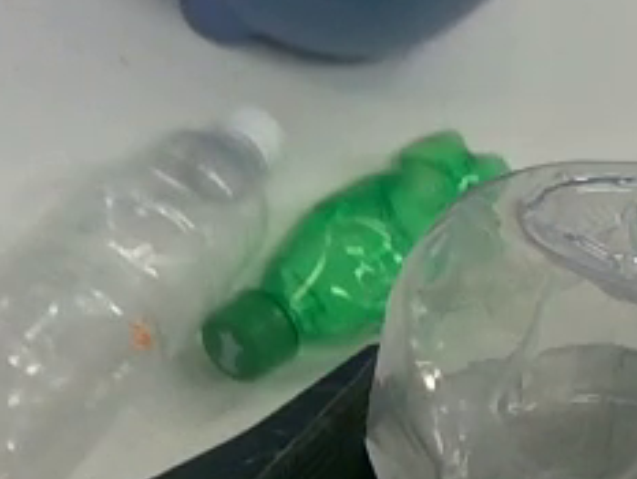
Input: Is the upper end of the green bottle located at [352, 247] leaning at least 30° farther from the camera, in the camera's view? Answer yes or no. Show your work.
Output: Ends: upper [471, 128]; lower [227, 374]
Axis, lower to upper (right, down, forward): (0.57, -0.57, 0.59)
Result: Yes.
